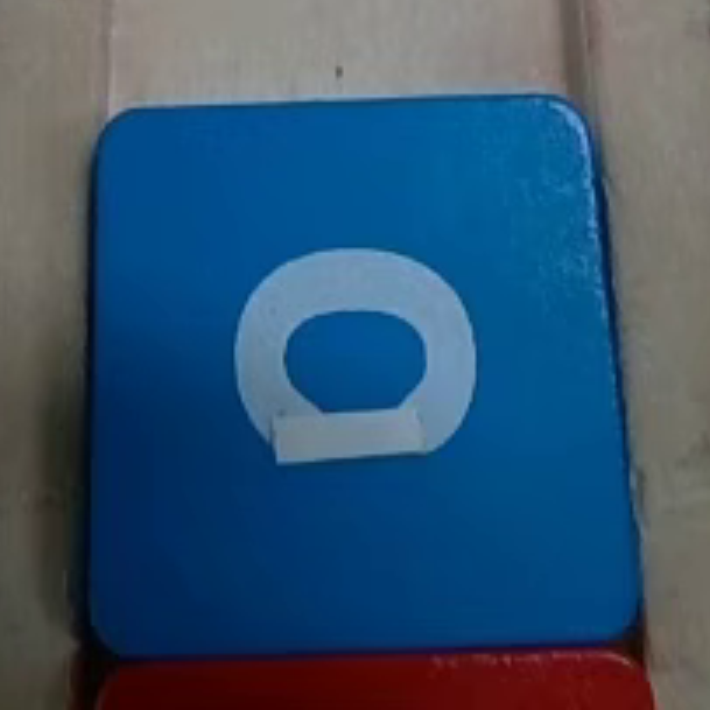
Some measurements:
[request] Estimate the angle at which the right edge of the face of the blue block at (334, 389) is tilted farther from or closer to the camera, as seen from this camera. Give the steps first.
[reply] Normal (right, down, forward): [0.04, -0.04, -1.00]
Result: 1 degree farther from the camera
